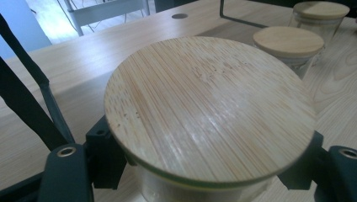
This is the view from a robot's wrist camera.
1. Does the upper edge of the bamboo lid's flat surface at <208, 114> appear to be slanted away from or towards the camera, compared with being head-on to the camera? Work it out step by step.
Normal (right, down, forward): x=-0.01, y=-0.69, z=-0.72
Result: away
